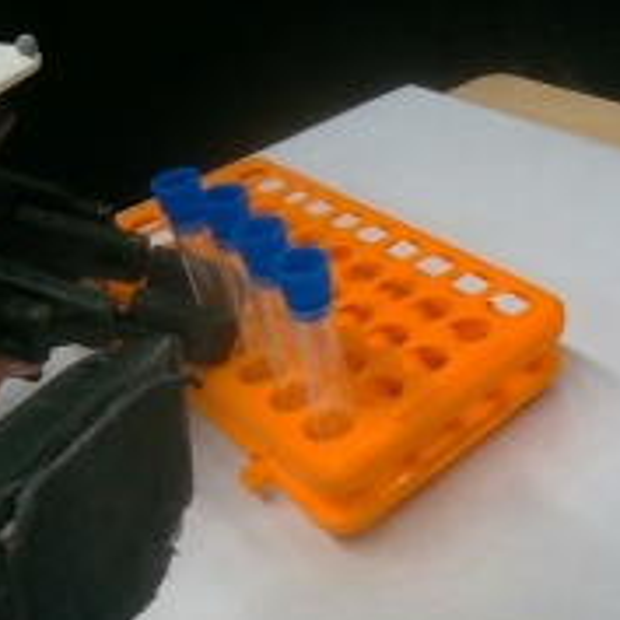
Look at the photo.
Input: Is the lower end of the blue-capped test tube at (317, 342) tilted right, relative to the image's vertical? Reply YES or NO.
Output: YES
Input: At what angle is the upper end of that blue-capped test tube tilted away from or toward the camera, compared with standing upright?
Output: toward by 6 degrees
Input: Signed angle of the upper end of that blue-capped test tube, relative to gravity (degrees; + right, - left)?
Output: 4
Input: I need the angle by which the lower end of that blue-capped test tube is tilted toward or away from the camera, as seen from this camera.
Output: away by 43 degrees
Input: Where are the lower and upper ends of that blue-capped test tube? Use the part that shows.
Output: (336, 438) and (298, 245)
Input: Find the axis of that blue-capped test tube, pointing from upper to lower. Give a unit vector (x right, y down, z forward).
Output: (0.14, 0.76, 0.64)
